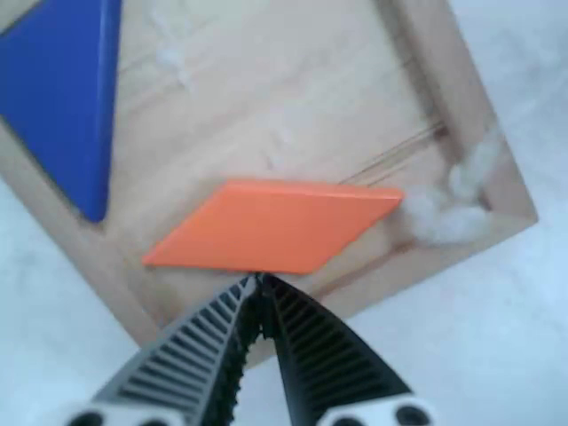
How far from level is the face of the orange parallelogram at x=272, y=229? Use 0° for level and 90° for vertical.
3 degrees.
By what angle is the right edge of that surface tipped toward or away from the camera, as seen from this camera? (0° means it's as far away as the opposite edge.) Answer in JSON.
{"direction": "toward", "degrees": 3}
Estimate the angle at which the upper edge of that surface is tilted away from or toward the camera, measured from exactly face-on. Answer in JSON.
{"direction": "toward", "degrees": 21}
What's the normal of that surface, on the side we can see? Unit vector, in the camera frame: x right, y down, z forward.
(-0.03, 0.32, -0.95)
